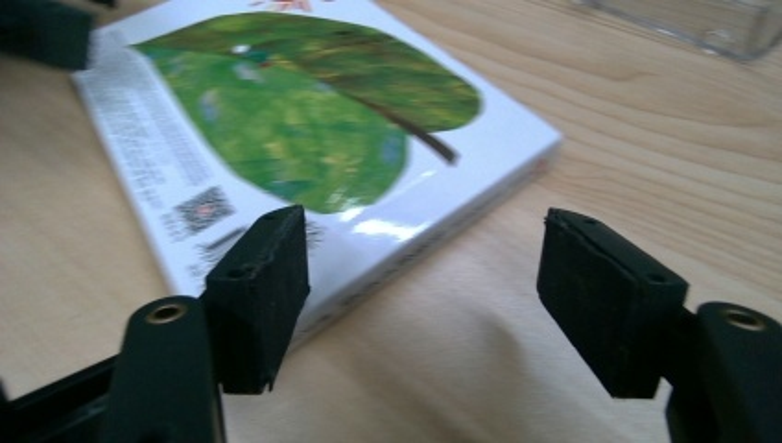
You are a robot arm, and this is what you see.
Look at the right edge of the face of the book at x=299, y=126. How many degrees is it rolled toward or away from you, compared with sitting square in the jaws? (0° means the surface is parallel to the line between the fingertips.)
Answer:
toward by 4°
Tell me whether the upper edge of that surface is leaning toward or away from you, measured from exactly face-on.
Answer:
away
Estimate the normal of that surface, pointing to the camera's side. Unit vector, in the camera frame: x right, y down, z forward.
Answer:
(-0.07, -0.53, -0.85)
